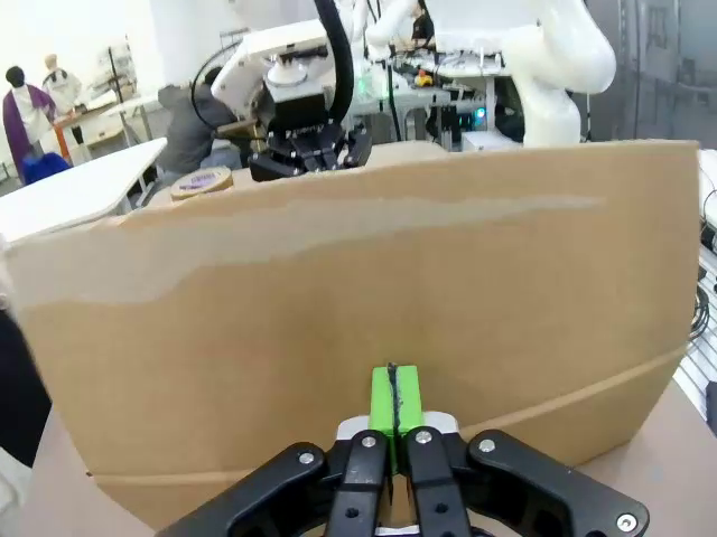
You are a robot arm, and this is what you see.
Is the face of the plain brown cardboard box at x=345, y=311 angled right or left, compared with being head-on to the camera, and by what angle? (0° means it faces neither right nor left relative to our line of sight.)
Right by 7°.

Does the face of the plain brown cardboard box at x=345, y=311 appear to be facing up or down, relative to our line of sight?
Down.

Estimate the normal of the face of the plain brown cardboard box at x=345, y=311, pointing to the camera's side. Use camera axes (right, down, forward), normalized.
x=0.14, y=0.34, z=-0.93

